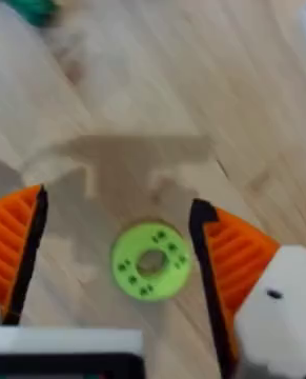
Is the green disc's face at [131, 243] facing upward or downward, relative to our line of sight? Down.
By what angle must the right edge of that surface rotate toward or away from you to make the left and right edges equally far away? Turn it toward me by 7 degrees.
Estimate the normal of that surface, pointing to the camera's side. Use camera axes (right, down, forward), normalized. [0.17, 0.11, -0.98]
